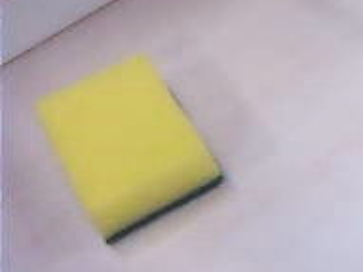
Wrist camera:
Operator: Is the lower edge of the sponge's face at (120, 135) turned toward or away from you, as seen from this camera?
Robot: Toward me.
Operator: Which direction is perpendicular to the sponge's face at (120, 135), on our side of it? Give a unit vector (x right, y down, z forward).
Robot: x=-0.32, y=-0.58, z=-0.75
